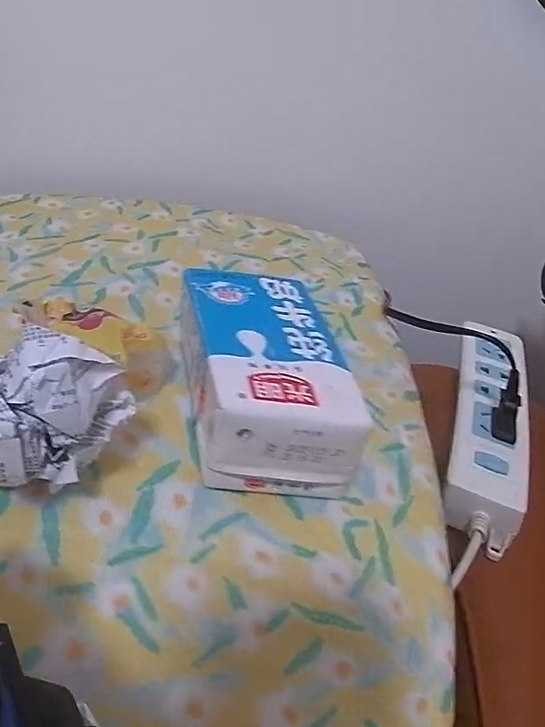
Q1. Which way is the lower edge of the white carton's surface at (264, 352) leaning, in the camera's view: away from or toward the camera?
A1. toward

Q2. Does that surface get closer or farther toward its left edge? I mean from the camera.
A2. closer

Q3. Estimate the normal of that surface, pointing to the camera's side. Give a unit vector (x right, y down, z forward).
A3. [0.21, -0.81, -0.55]

